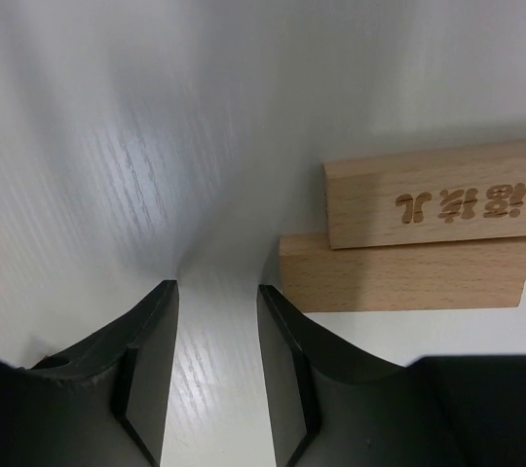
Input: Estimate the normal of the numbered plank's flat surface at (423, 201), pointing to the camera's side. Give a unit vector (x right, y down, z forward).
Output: x=-0.07, y=0.42, z=-0.91
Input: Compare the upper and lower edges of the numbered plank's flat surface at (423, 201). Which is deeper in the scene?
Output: lower
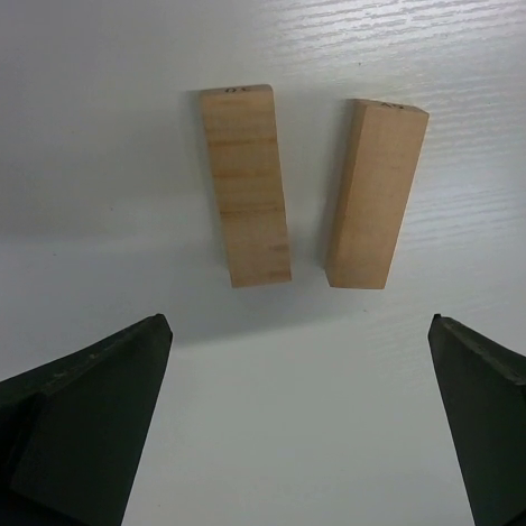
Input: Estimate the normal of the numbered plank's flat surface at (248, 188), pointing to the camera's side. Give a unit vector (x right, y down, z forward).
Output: x=0.04, y=0.50, z=-0.86
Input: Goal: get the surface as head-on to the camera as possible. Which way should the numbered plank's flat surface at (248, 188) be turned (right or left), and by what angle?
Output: 0°
